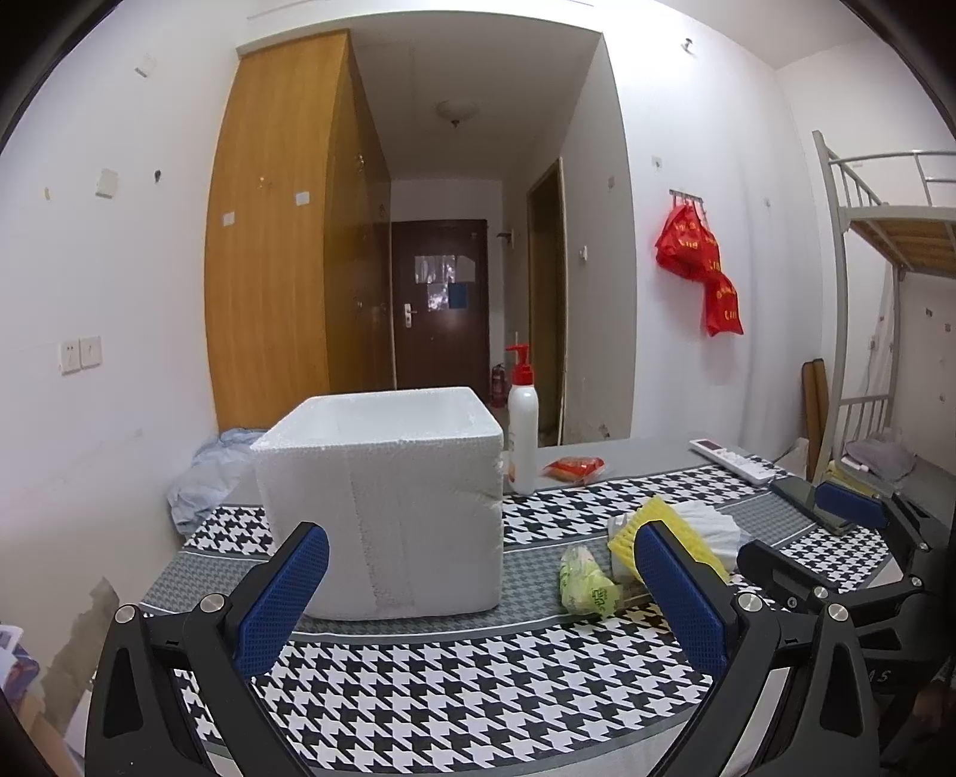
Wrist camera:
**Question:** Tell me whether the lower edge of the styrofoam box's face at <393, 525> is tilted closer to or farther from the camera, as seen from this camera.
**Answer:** Farther.

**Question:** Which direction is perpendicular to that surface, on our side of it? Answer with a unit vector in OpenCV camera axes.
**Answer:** x=0.18, y=0.18, z=-0.97

